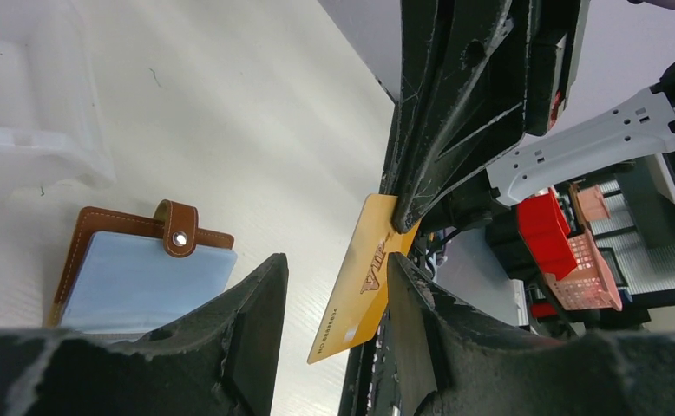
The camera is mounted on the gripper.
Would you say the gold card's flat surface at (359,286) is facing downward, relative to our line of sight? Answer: yes
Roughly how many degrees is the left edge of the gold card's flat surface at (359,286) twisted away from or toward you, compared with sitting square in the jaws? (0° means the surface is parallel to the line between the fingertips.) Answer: toward me by 40°
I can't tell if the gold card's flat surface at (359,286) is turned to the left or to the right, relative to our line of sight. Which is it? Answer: to the right
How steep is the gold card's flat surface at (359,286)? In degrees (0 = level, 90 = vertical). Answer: 38°
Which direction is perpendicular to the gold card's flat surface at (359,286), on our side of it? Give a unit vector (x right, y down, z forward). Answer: x=0.64, y=0.33, z=-0.69
